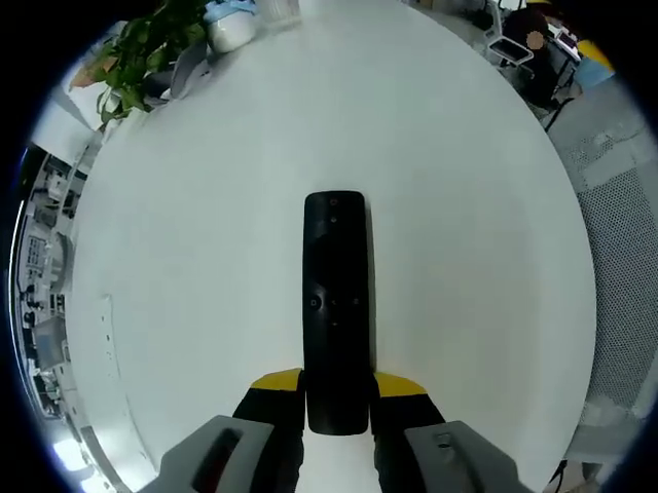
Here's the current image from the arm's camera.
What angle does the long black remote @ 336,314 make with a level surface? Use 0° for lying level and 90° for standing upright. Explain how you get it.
Ends: lower 339,435; upper 335,191
Axis, upper to lower (right, down, forward): (0.00, 0.95, -0.30)
Up: (-0.17, -0.23, -0.96)
Result: 4 degrees
